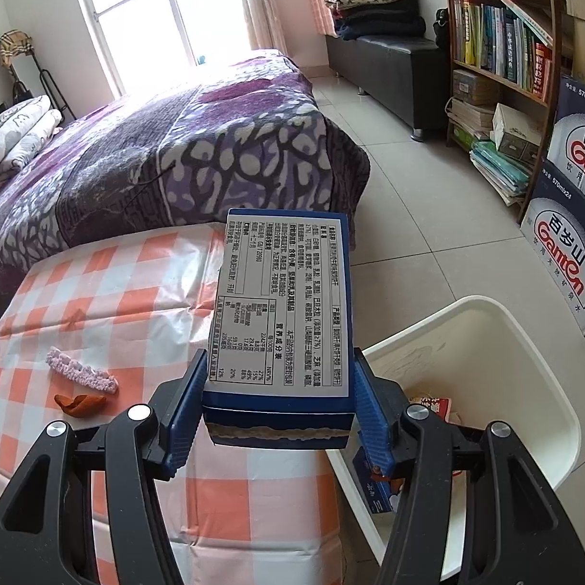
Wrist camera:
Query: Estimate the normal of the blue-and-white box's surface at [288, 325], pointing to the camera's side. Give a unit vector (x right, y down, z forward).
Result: (0.03, -0.41, -0.91)
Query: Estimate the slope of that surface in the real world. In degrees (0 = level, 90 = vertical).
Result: 14 degrees
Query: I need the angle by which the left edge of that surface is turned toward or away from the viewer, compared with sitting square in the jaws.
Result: 0 degrees
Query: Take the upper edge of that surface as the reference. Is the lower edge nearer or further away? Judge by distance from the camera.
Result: nearer
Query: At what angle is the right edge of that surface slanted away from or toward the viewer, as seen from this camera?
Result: 1 degree away from the viewer
